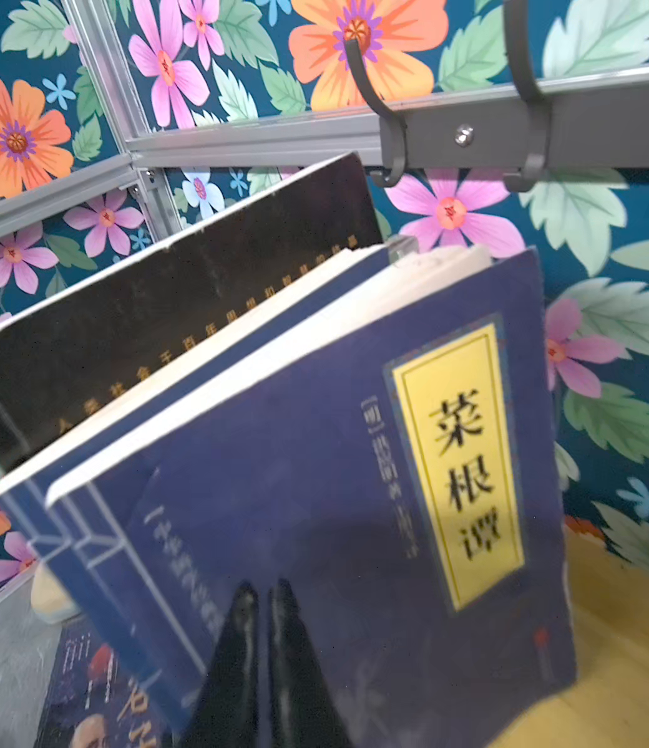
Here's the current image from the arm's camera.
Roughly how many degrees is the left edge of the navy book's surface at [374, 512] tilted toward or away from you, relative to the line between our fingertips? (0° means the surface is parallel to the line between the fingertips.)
toward me by 17°
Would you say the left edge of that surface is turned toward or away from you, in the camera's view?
toward me
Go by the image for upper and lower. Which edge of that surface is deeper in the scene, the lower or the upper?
the lower edge
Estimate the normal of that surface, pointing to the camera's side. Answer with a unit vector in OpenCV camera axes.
(0.44, 0.29, -0.85)
